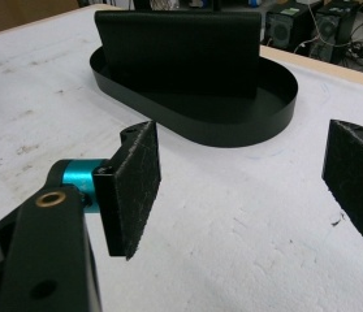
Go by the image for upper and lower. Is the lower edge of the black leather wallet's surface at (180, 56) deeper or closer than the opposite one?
Deeper
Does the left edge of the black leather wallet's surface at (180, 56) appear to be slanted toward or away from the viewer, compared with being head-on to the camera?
Away
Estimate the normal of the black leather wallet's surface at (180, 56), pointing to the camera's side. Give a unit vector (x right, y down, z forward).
(-0.26, 0.64, -0.72)
